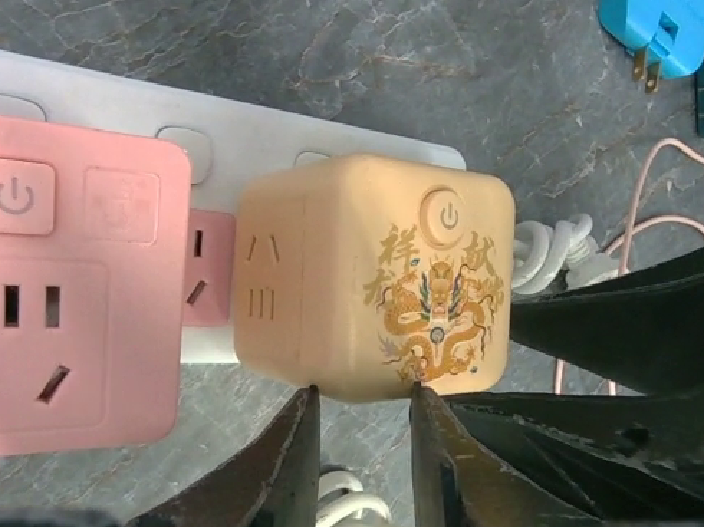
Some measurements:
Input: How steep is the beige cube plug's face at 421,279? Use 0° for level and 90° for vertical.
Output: 3 degrees
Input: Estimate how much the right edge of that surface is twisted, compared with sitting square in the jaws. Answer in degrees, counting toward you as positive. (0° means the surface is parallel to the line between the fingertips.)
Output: -31
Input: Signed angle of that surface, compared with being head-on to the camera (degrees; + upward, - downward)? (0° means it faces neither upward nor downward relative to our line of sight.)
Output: -3
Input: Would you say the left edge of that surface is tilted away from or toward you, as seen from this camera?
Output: toward me
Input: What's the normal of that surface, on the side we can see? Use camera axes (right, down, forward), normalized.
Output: (0.49, 0.02, -0.87)
